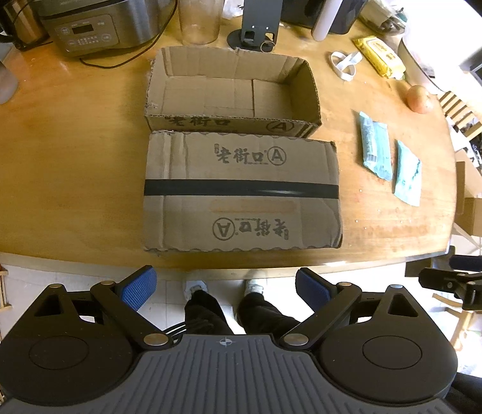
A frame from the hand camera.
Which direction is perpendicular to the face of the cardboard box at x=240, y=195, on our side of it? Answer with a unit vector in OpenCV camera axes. x=0.18, y=-0.15, z=-0.97
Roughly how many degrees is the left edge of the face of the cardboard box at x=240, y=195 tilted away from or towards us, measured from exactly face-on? 11 deg towards
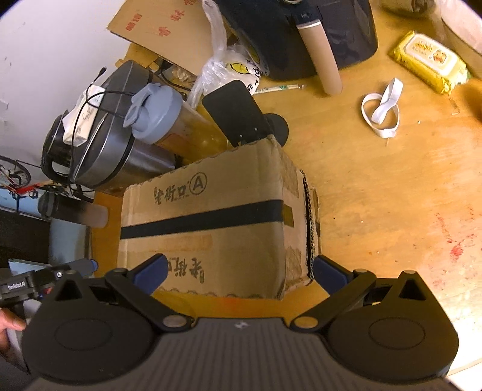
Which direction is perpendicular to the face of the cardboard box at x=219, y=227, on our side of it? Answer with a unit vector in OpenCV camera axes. x=-0.51, y=-0.25, z=-0.82
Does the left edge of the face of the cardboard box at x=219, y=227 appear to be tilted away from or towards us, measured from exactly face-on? away
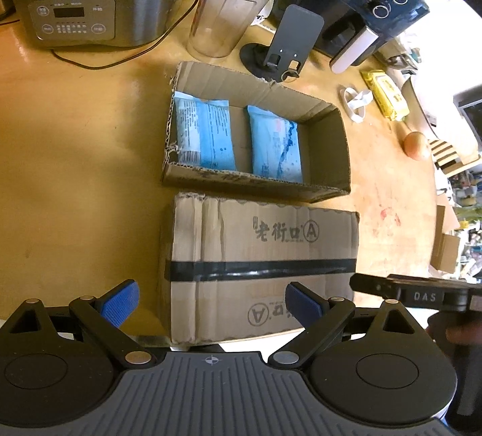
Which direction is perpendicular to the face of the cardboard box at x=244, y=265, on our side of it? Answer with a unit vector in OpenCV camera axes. x=0.41, y=-0.09, z=-0.91
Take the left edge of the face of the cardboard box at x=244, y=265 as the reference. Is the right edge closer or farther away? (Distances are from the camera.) farther away
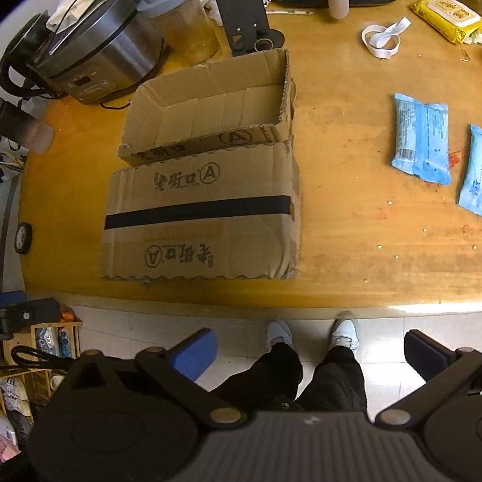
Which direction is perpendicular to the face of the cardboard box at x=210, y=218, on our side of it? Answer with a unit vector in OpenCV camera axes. x=-0.33, y=-0.16, z=-0.93
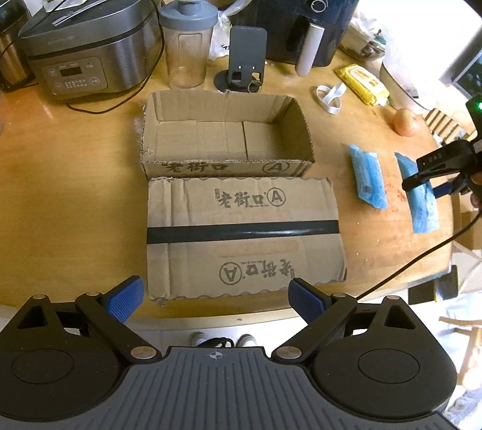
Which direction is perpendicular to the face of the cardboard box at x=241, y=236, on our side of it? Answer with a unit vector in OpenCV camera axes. x=0.21, y=-0.32, z=-0.92
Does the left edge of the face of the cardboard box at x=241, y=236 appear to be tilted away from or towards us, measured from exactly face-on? towards
